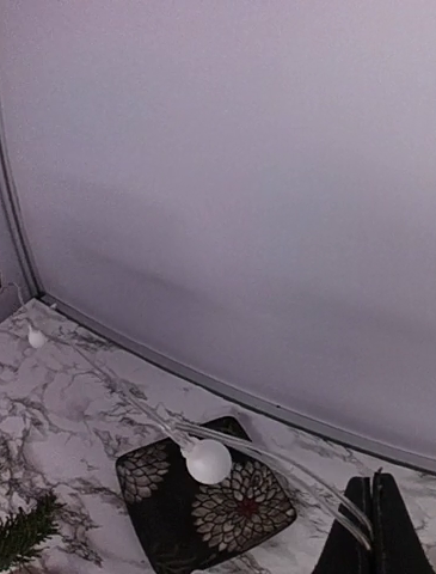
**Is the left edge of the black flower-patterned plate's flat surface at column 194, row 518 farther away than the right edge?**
yes

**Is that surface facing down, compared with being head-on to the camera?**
no

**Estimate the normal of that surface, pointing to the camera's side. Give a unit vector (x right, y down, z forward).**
x=-0.07, y=-0.84, z=-0.54

